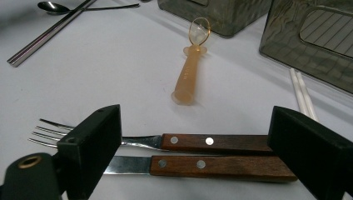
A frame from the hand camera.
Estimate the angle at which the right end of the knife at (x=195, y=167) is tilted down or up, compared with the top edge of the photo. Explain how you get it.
Ends: right (x=295, y=169); left (x=105, y=164)
Result: 1 deg down
